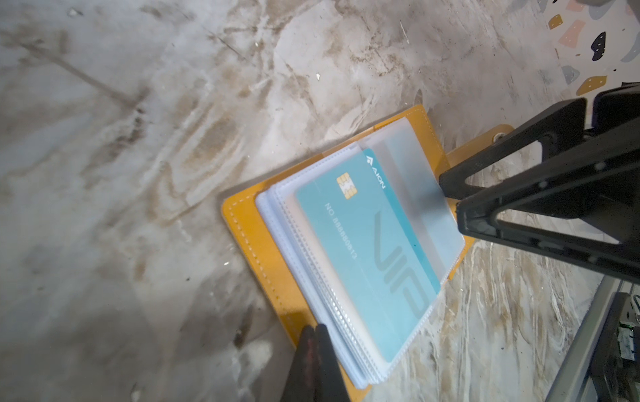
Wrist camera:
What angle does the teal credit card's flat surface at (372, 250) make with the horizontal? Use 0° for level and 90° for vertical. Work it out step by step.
Normal (right, down, forward): [0.51, -0.24, -0.83]
Up: [0.50, -0.23, -0.84]
Result: 1°
